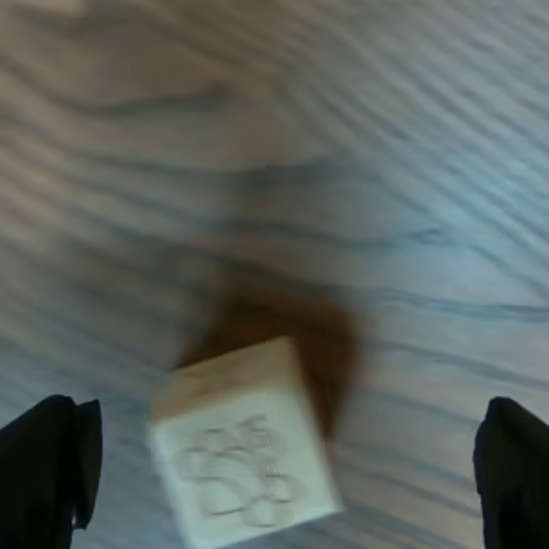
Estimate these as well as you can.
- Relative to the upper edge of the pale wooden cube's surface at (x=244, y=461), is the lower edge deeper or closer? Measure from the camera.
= Deeper.
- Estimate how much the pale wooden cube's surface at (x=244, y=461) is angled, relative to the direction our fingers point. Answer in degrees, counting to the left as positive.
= 1
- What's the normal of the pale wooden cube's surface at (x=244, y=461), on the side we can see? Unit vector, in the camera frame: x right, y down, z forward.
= x=0.00, y=0.15, z=-0.99
